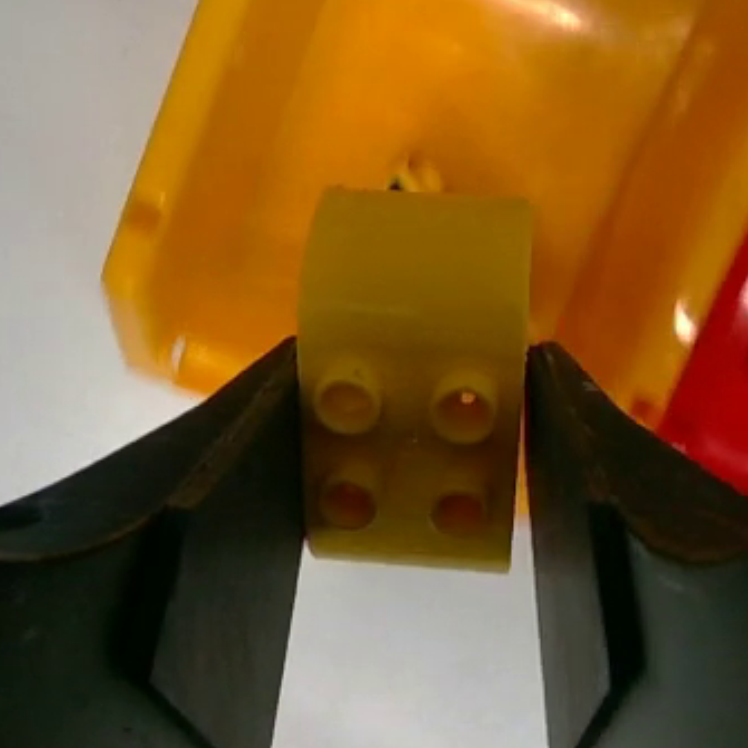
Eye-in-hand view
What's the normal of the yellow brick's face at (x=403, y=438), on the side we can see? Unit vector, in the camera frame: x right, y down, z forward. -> [-0.13, 0.39, -0.91]
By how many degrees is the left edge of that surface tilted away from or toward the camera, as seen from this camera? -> 6° away
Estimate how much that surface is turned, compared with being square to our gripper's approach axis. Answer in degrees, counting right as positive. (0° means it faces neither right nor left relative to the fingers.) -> -3
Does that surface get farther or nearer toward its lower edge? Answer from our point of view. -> Farther
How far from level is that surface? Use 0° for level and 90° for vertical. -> 3°
